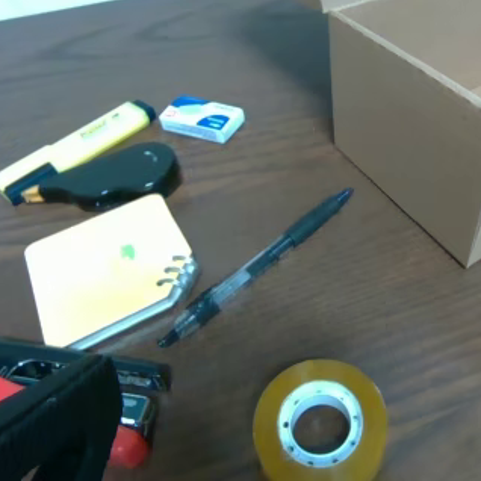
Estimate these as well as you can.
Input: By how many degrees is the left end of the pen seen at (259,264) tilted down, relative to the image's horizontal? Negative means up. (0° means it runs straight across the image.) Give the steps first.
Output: Ends: left (158,345); right (352,190)
Result: 39
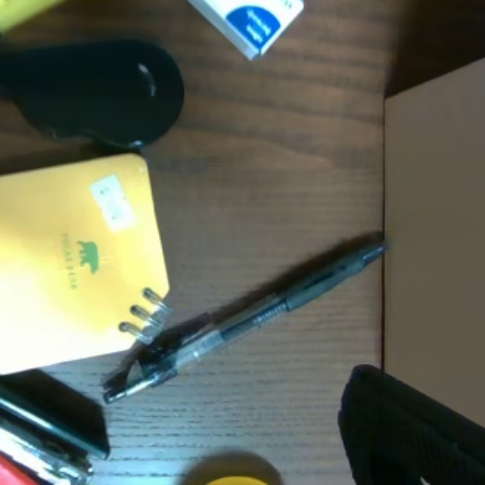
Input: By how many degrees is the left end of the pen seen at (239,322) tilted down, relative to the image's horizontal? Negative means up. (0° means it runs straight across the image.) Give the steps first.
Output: Ends: left (100,390); right (388,248)
Result: 26
